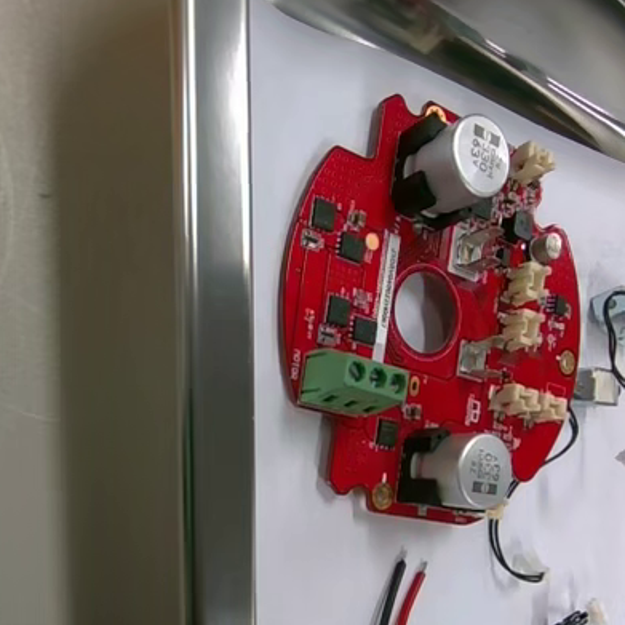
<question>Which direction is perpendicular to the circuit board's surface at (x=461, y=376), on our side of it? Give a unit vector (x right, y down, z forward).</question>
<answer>x=0.56, y=-0.15, z=-0.82</answer>
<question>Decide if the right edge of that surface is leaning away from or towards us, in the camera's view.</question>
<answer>Away</answer>
